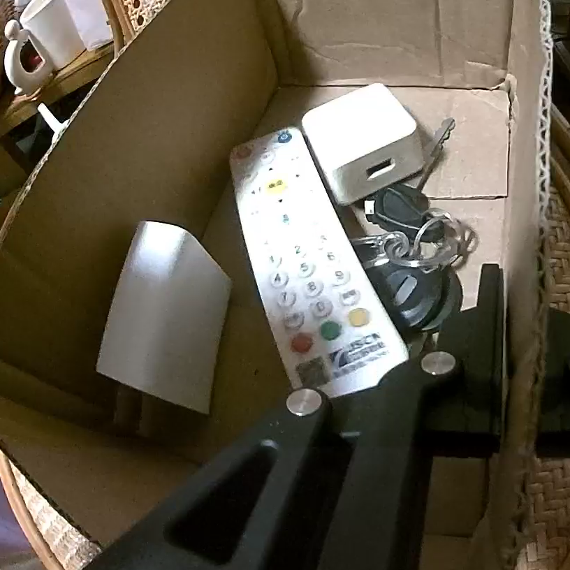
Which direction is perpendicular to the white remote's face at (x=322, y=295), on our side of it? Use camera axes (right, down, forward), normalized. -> x=-0.44, y=-0.31, z=-0.84
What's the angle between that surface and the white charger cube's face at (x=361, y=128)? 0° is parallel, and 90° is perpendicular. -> 6 degrees.
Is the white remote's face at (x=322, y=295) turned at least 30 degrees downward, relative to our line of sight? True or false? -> False.
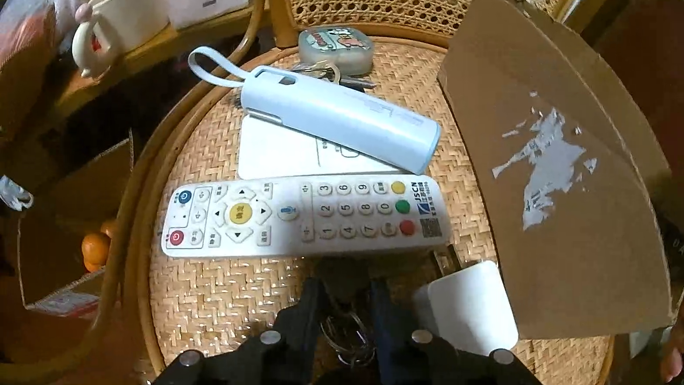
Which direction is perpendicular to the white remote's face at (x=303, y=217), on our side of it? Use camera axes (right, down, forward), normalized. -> x=0.07, y=-0.46, z=-0.88
